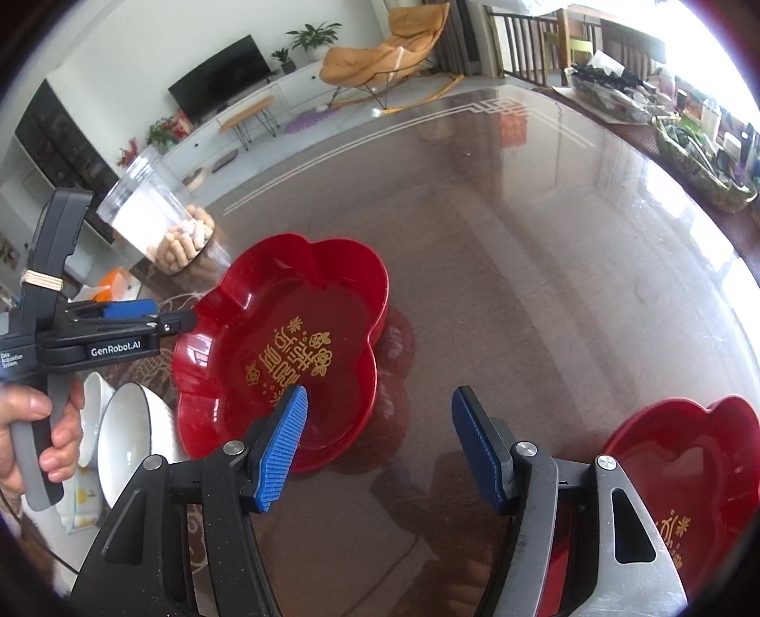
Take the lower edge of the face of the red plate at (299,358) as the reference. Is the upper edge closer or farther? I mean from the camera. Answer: farther
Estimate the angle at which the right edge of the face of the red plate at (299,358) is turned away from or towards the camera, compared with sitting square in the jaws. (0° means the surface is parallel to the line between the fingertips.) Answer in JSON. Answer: {"direction": "towards", "degrees": 17}
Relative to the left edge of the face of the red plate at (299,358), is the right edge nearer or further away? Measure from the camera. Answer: nearer
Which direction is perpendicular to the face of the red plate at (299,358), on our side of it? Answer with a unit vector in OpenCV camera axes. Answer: (-0.28, -0.48, -0.83)
